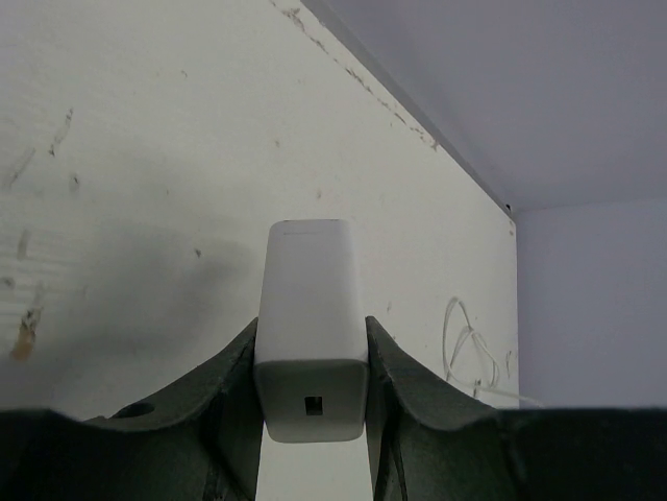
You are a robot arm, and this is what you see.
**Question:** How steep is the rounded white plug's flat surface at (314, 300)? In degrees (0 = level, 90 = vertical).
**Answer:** 64 degrees

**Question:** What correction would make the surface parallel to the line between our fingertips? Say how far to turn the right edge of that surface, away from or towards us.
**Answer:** Turn it 1 degree away from us

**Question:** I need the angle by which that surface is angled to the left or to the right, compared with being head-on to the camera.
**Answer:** 3 degrees to the left

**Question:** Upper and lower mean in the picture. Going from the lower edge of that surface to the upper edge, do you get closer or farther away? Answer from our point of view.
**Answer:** Farther away

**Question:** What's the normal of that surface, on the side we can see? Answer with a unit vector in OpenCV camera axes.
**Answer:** (-0.01, -0.70, -0.72)

